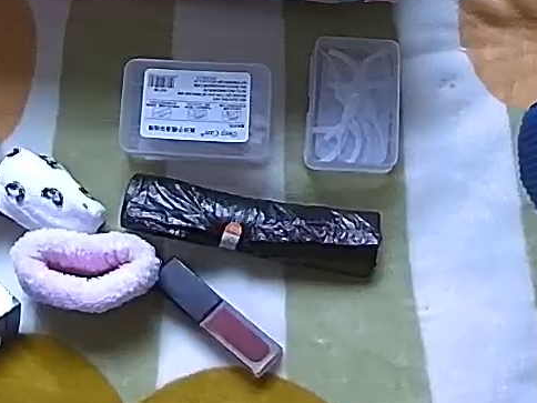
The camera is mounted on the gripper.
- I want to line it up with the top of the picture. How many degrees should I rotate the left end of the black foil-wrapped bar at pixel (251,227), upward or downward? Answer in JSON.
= {"turn": "down", "degrees": 10}
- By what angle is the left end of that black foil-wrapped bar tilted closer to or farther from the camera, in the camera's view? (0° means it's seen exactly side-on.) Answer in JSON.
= {"direction": "farther", "degrees": 1}
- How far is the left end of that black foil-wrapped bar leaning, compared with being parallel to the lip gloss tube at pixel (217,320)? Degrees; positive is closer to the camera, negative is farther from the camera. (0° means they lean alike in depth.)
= 10
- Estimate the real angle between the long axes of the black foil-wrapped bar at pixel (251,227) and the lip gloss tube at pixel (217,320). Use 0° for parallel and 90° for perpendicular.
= 32°
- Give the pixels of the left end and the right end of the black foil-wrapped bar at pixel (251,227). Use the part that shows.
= (121,199) and (383,247)
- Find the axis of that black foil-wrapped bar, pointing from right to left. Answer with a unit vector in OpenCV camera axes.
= x=-0.98, y=-0.18, z=0.00
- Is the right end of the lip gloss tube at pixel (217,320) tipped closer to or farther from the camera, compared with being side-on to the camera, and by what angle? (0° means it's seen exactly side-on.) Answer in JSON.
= {"direction": "closer", "degrees": 8}
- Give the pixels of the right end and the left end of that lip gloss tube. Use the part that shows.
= (277,370) and (159,267)
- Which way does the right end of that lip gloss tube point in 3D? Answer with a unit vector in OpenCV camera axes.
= x=0.75, y=0.64, z=-0.19
